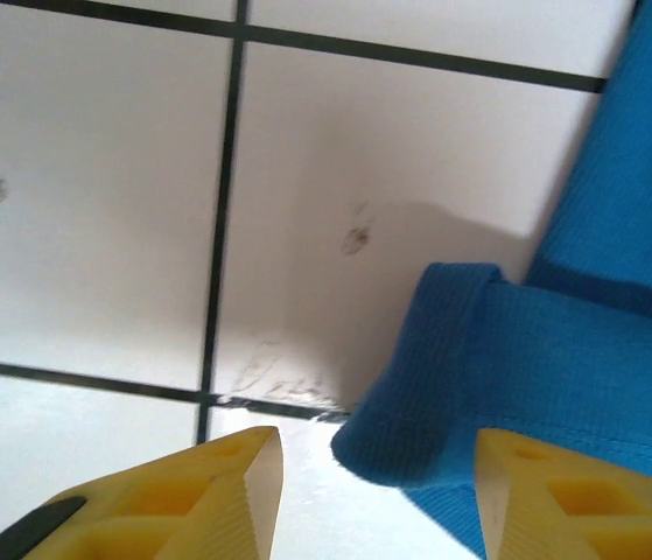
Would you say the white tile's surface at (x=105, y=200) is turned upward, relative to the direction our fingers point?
Yes.
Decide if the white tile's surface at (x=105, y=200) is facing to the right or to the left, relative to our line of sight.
To the left.
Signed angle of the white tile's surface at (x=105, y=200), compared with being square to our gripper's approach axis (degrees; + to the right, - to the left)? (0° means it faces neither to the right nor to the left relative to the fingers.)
0
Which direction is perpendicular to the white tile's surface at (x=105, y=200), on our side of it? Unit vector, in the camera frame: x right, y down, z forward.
[-0.11, 0.15, -0.98]
